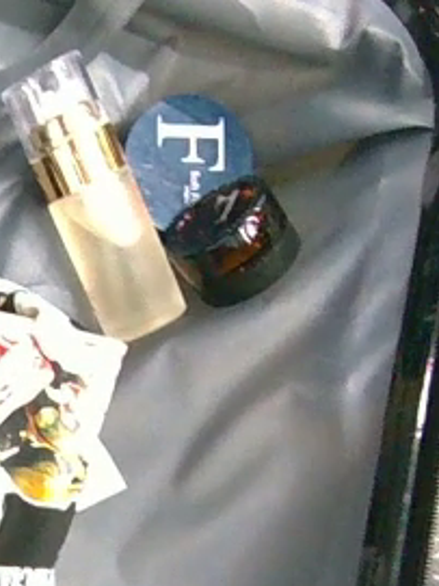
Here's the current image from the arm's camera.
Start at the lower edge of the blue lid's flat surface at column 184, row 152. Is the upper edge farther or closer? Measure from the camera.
farther
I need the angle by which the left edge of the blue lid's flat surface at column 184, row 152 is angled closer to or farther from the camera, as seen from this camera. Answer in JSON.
{"direction": "closer", "degrees": 28}
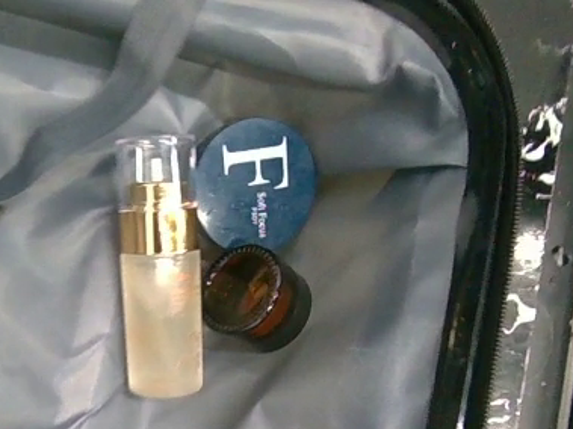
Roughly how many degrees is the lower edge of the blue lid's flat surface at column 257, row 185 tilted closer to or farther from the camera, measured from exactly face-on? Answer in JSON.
{"direction": "none", "degrees": 0}
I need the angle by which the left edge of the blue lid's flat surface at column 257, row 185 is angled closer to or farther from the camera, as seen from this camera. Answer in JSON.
{"direction": "closer", "degrees": 23}
